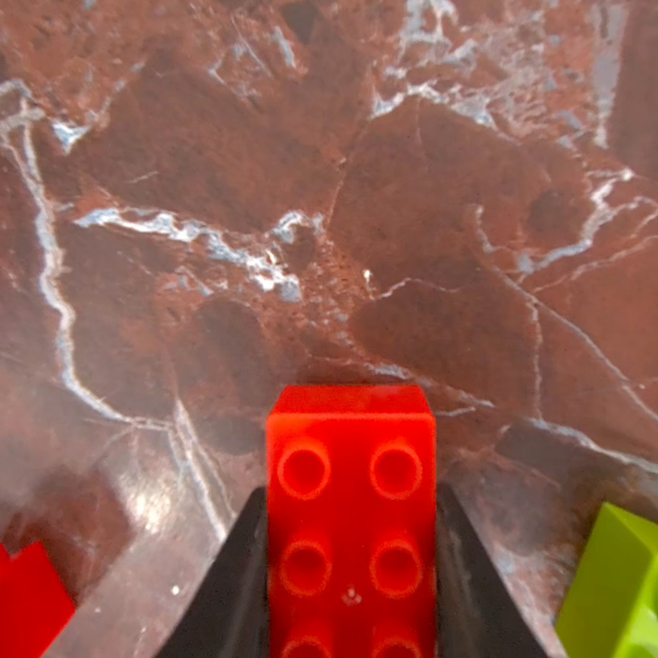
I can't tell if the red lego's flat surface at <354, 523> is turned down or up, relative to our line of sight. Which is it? down
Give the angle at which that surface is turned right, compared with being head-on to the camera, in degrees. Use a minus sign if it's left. 0
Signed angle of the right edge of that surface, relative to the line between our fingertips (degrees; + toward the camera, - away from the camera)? 1
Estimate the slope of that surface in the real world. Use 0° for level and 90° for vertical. 3 deg
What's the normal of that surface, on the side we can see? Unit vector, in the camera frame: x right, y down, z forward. [-0.06, 0.10, -0.99]
